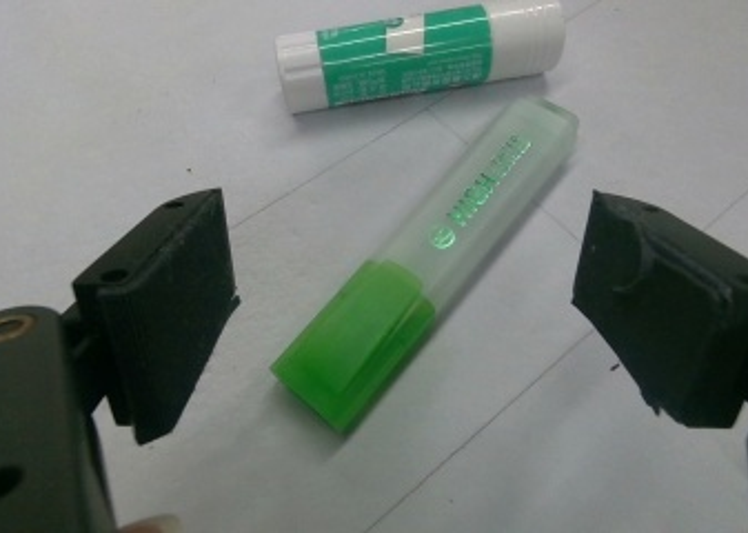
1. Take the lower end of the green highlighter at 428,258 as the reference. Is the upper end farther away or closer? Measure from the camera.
farther away
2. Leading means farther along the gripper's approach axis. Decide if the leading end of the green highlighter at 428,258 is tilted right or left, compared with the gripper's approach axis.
right
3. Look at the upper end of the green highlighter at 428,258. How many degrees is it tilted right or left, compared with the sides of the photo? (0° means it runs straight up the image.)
40° right
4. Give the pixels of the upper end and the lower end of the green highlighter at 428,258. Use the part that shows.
558,103 and 307,404
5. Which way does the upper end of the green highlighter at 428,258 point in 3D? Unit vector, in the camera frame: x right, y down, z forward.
(0.62, -0.71, 0.33)
